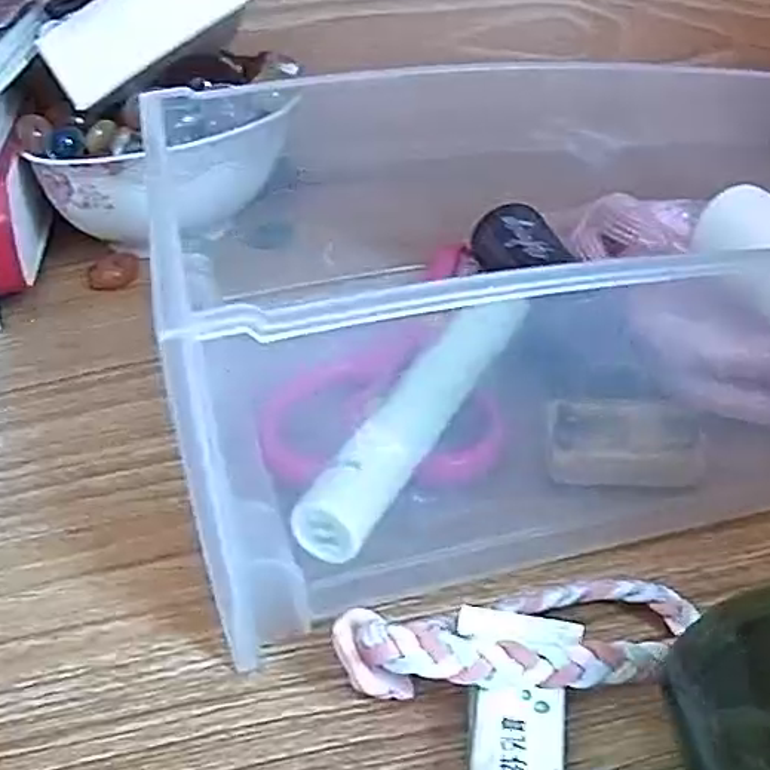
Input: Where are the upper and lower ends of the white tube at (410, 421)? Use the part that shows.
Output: (512, 290) and (312, 556)
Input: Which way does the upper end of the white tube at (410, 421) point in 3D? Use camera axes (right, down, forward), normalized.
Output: (0.55, -0.76, -0.36)
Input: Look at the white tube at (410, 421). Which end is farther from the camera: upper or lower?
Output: the lower end
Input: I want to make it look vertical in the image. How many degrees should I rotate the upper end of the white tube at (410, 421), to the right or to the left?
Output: turn it to the left by 37 degrees
